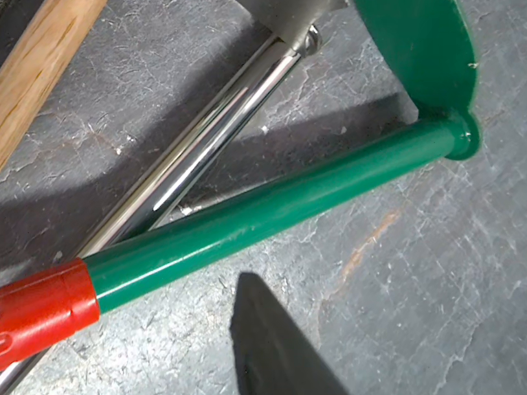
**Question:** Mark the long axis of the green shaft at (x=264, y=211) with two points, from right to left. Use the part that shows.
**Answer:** (x=464, y=122) and (x=93, y=288)

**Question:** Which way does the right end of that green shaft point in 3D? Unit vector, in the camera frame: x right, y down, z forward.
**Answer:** (0.77, -0.35, 0.53)

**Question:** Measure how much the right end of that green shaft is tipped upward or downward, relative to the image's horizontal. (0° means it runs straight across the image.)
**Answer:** up by 24°

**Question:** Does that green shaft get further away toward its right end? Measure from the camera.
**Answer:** yes

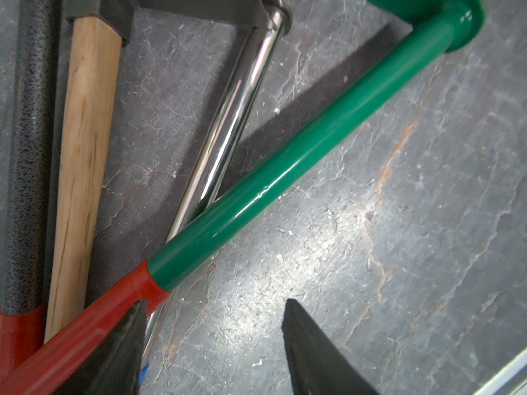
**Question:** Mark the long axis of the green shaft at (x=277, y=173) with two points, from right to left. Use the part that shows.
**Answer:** (x=468, y=8) and (x=154, y=279)

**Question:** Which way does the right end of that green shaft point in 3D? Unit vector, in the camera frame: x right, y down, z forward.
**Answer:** (0.75, -0.63, 0.21)

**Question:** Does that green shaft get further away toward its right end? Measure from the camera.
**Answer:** yes

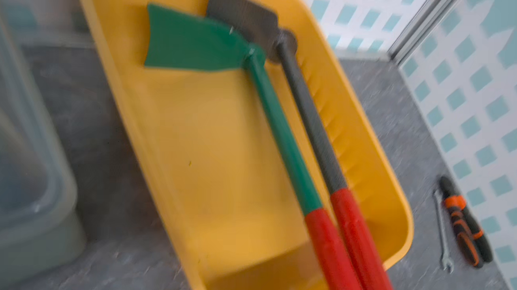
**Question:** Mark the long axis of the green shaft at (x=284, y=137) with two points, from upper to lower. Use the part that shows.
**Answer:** (x=249, y=49) and (x=313, y=211)

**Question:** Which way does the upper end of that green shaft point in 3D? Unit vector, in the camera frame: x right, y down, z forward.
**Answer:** (-0.25, -0.70, 0.67)

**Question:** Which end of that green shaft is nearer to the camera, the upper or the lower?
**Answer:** lower

